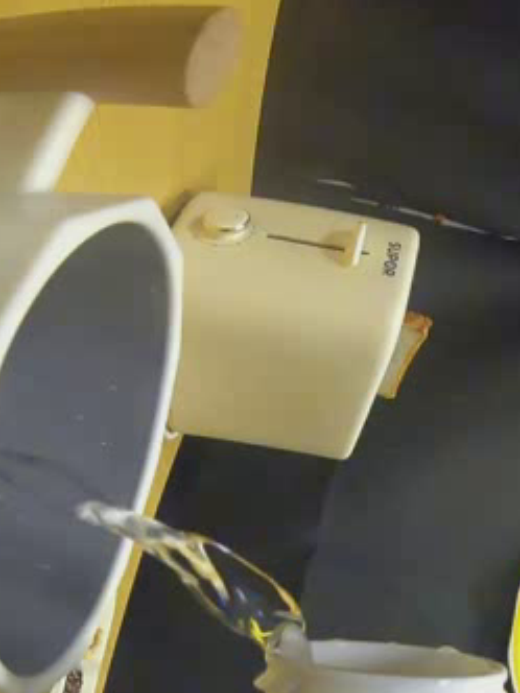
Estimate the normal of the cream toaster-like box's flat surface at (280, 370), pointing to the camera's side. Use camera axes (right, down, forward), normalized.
(-0.21, 0.73, -0.65)
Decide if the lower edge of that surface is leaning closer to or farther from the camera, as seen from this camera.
Farther.
